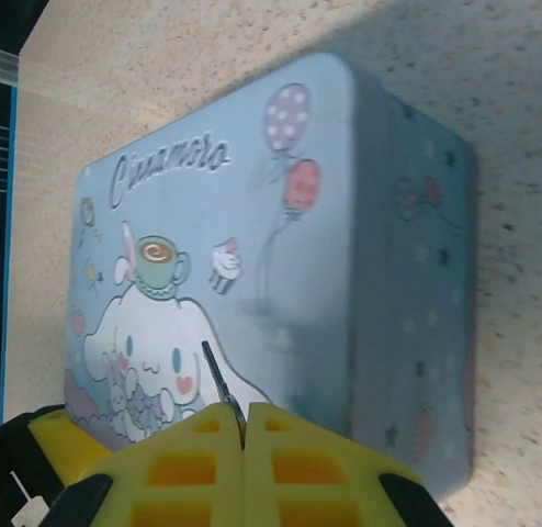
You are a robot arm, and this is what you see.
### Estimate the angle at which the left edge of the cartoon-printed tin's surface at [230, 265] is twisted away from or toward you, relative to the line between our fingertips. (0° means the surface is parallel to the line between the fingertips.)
48 deg away from me

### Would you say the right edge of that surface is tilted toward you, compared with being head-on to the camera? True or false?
true

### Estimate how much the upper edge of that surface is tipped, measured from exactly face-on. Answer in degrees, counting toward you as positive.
-3

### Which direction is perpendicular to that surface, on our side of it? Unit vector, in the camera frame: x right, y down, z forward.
(-0.70, -0.04, -0.72)

